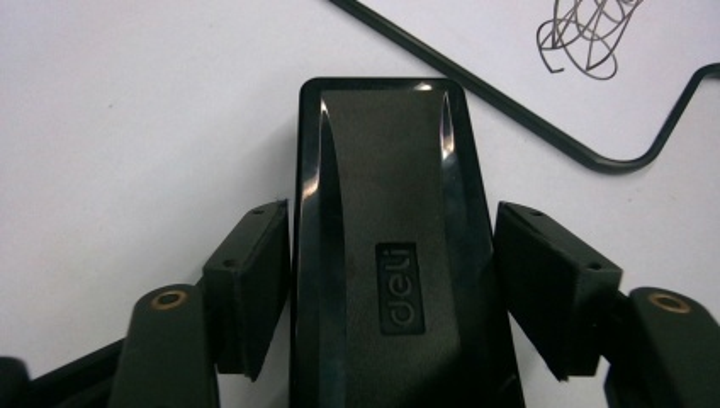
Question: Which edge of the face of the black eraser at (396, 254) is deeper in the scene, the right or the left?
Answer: right

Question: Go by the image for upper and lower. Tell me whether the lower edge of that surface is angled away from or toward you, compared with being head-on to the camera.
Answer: toward

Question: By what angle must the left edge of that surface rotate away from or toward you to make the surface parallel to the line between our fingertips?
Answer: turn it 4 degrees away from me

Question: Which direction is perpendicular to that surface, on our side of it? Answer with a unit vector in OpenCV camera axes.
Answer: (0.07, -0.39, -0.92)

